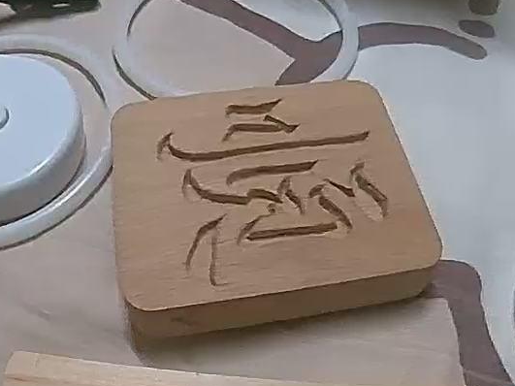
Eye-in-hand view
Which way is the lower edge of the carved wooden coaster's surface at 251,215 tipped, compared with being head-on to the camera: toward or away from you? Toward
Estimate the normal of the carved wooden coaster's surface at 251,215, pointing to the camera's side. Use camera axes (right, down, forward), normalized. x=0.04, y=-0.58, z=-0.81
